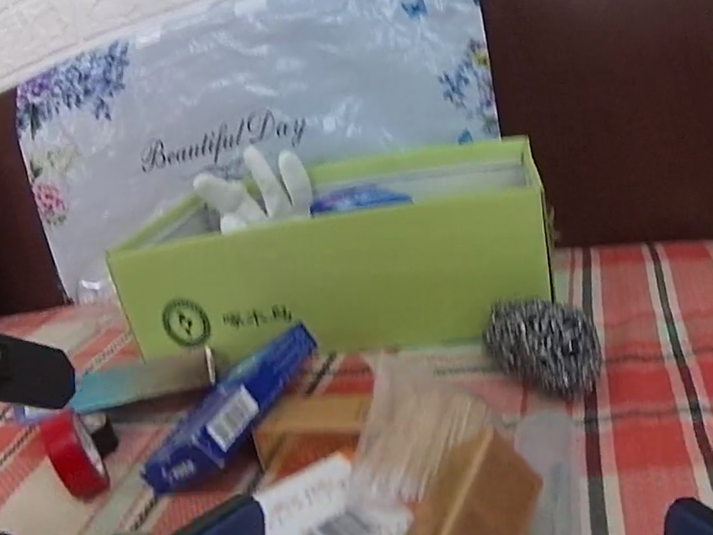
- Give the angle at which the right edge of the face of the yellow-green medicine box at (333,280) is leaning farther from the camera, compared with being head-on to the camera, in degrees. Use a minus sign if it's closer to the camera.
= -14
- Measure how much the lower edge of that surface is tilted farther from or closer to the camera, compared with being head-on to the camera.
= Farther by 25 degrees.
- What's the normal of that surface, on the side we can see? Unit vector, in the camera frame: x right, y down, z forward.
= x=-0.20, y=0.39, z=-0.90
